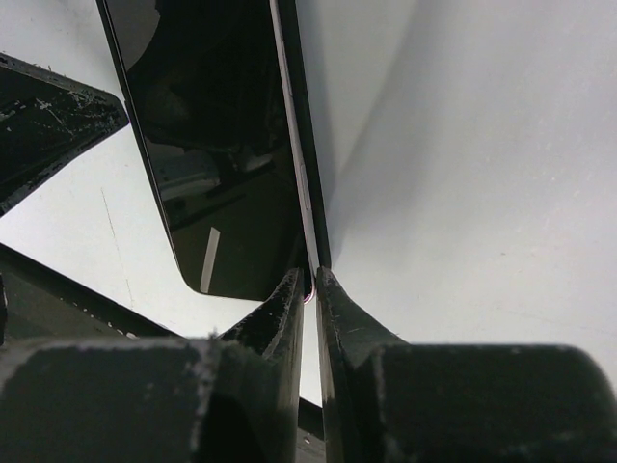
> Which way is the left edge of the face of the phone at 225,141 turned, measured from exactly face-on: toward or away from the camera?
Away.
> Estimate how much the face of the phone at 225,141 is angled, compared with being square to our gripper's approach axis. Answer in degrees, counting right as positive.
-18
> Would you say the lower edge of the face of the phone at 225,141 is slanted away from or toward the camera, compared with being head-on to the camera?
Away.
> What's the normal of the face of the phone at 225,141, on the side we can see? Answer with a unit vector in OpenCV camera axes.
x=-0.27, y=0.40, z=-0.87
